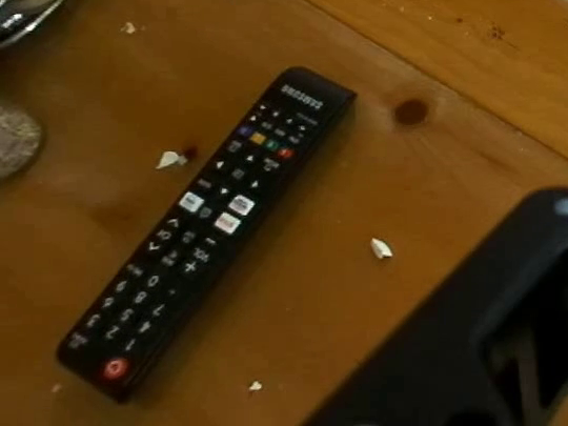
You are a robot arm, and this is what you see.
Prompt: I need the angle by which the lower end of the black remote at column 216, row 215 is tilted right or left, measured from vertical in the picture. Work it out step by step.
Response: Ends: lower column 84, row 385; upper column 325, row 75
Result: Left by 38 degrees

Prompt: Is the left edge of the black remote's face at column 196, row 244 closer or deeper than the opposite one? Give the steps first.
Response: Normal (right, down, forward): x=-0.44, y=-0.30, z=-0.85
Result: Deeper

